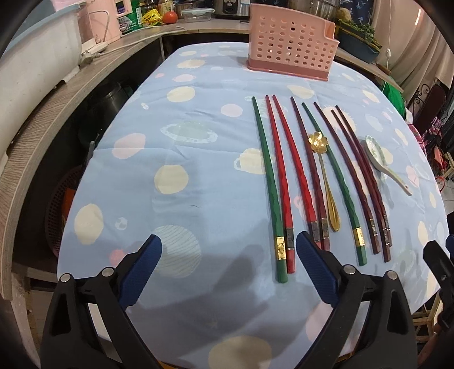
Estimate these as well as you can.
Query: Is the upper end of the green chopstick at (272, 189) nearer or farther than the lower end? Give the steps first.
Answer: Ends: upper (252, 96); lower (283, 283)
Axis, lower to upper (right, down, forward): x=-0.03, y=-0.87, z=0.49
Result: Farther
